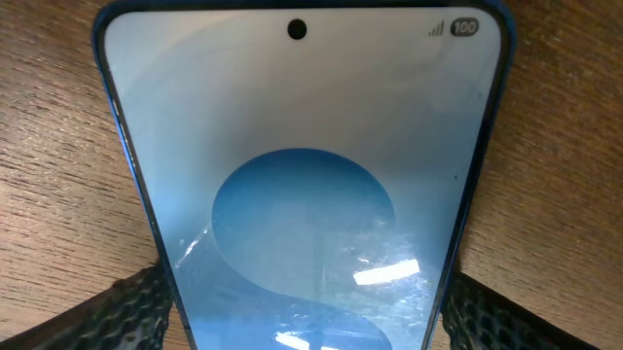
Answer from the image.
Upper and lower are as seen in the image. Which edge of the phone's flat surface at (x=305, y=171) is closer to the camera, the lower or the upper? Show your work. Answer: Normal (right, down, forward): (-0.02, 0.43, -0.90)
Result: upper
